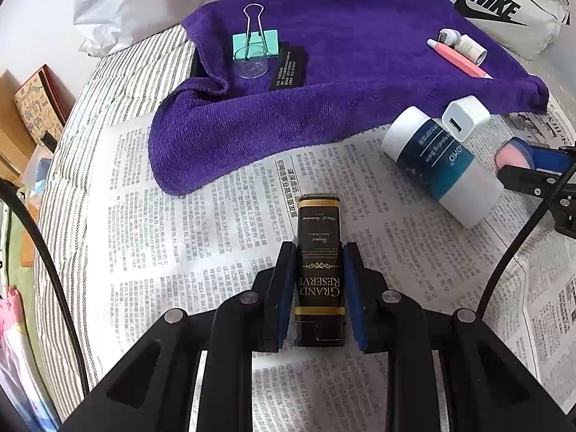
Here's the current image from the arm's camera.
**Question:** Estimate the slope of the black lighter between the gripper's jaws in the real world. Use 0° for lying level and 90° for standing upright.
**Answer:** 1 deg

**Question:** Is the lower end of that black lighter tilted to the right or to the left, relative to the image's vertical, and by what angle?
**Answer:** 1 deg right

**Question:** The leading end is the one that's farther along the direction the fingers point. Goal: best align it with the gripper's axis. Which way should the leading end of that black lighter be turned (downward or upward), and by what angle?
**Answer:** Turn it 45 deg down

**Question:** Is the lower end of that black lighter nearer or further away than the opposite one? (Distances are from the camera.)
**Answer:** Nearer

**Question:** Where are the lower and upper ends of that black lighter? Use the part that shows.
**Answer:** (x=321, y=347) and (x=319, y=193)

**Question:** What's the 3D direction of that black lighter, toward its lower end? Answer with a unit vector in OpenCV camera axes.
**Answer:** [-0.04, 0.92, -0.38]

